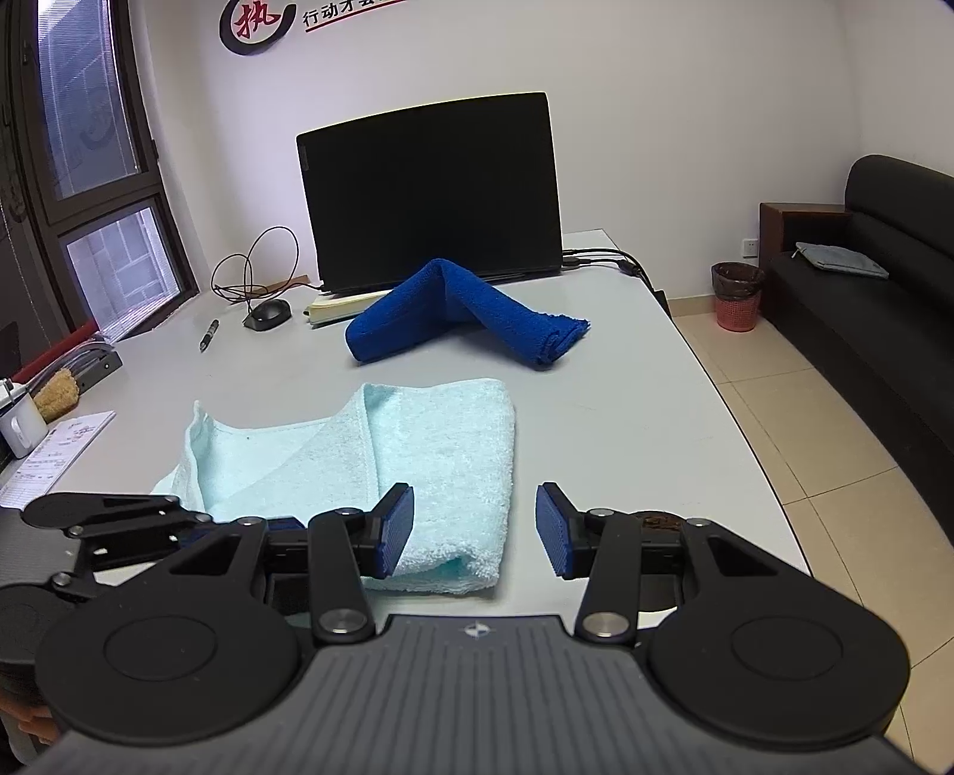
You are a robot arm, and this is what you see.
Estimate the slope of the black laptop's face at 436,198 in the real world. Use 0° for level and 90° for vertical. 87°.
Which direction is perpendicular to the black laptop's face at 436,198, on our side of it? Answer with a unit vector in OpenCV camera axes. (-0.07, 0.50, -0.86)
